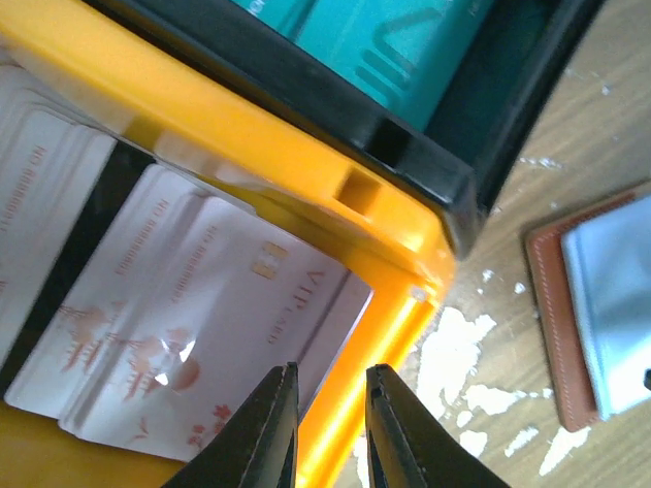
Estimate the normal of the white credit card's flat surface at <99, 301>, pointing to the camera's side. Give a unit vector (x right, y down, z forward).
x=0.22, y=0.10, z=-0.97
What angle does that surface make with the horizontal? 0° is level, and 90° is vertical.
3°.
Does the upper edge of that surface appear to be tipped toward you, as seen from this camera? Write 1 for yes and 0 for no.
1
